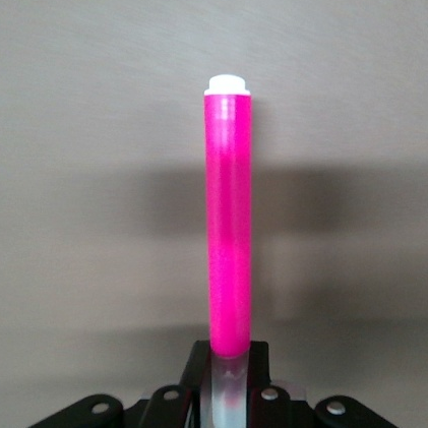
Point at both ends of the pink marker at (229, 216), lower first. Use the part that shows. (228, 356) and (230, 75)
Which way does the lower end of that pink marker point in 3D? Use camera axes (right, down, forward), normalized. x=0.00, y=0.96, z=0.29
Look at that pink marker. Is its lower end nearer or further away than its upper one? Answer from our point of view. Further away
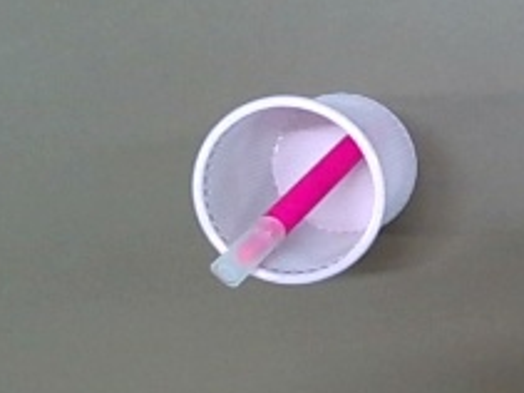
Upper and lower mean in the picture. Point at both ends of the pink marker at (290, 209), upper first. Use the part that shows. (356, 142) and (220, 280)
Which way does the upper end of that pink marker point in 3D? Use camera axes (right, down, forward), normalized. x=0.61, y=-0.62, z=0.50
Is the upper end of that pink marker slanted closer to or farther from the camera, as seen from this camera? Farther from the camera
